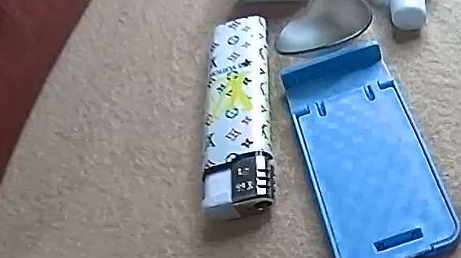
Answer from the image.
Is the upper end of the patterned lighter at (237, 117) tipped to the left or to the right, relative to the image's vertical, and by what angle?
to the right by 2 degrees
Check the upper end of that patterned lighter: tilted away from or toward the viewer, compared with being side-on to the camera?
away from the viewer
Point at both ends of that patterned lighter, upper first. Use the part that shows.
(242, 16) and (236, 218)
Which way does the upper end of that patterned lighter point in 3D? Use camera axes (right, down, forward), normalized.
[0.02, -0.81, 0.59]
